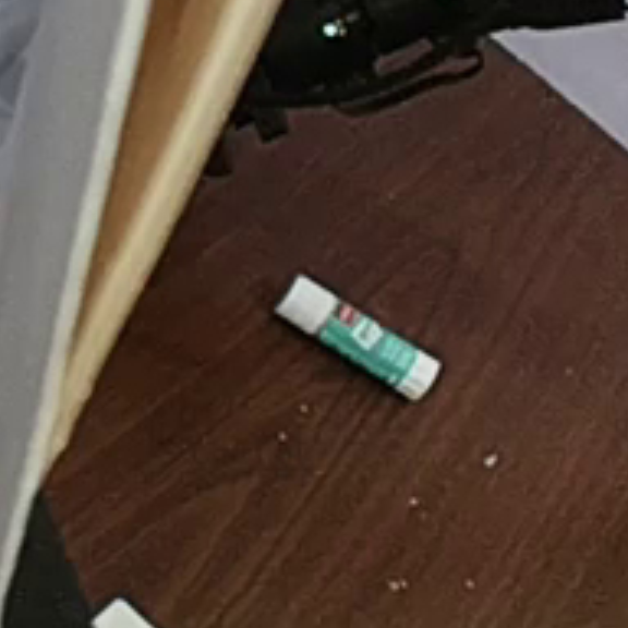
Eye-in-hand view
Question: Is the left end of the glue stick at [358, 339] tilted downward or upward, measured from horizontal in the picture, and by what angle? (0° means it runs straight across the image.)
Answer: upward by 32 degrees

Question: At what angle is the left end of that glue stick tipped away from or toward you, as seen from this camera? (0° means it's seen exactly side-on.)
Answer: toward me by 11 degrees

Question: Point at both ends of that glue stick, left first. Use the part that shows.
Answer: [284, 293] and [433, 385]

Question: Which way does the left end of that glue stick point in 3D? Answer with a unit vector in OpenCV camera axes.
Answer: [-0.84, -0.53, -0.14]

